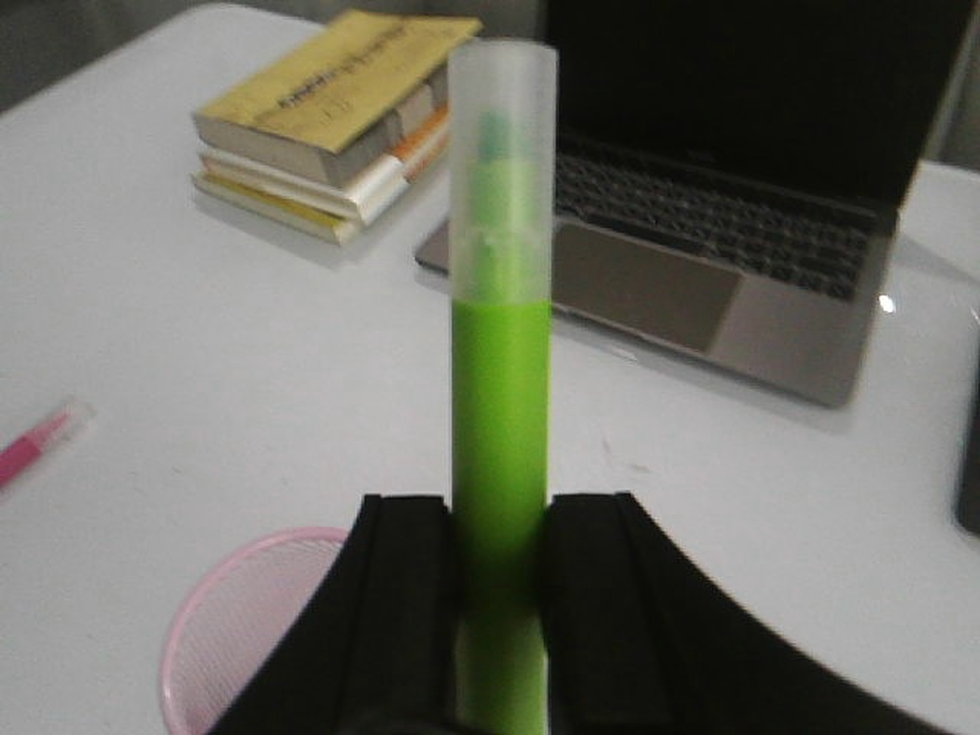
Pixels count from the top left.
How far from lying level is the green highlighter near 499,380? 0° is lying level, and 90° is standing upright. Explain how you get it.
Ends: upper 502,40; lower 496,734
Axis, lower to upper (right, down, forward): (0.01, -0.98, -0.22)
Up: (-0.04, -0.68, -0.74)
Result: 55°
